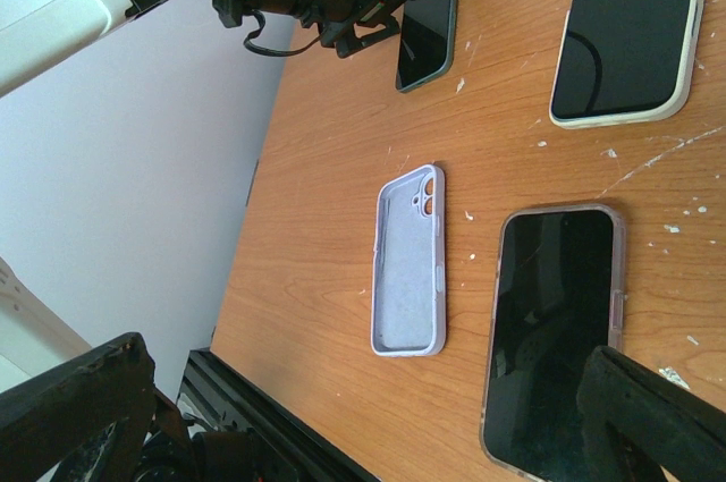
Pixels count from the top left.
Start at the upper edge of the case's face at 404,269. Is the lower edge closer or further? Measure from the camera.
Closer
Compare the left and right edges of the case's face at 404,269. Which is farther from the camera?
Left
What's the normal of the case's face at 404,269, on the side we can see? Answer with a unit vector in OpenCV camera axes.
(-0.80, -0.22, -0.56)
